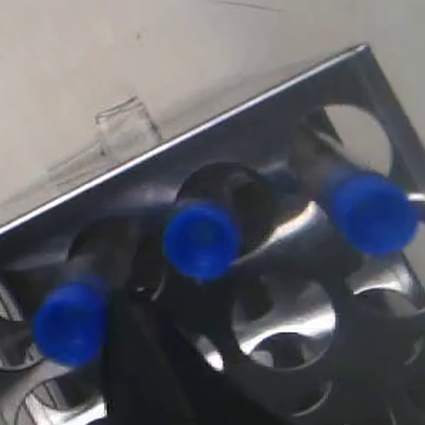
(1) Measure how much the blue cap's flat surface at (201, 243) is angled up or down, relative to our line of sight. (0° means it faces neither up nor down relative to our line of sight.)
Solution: 9 degrees down
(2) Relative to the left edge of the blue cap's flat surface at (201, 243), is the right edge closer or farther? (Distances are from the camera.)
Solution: farther
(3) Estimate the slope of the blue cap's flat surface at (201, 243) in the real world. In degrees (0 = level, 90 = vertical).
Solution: 3 degrees
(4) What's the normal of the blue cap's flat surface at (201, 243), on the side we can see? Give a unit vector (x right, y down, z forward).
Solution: x=0.25, y=0.10, z=-0.96
